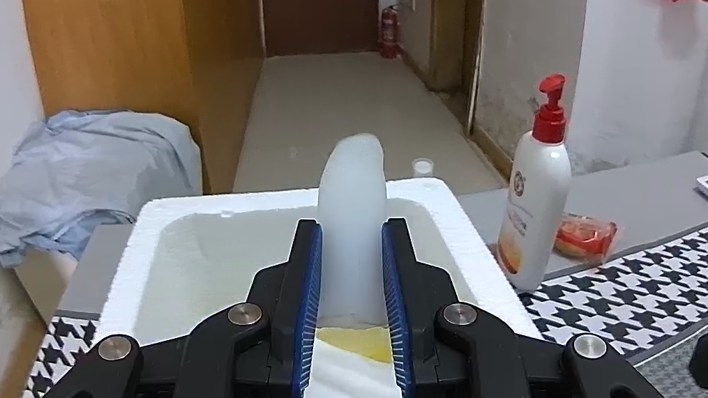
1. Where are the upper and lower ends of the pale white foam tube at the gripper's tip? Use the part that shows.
(357, 134) and (349, 327)
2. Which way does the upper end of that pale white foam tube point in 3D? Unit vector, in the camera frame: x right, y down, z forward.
(0.04, -0.89, 0.46)
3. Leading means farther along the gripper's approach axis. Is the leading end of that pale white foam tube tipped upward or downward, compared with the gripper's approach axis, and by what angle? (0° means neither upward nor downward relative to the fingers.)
37° upward
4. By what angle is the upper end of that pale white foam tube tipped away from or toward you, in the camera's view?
24° away from me
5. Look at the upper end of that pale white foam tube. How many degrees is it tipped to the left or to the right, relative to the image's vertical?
3° to the right
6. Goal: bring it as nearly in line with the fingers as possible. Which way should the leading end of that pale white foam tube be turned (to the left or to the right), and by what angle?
turn it 3° to the left
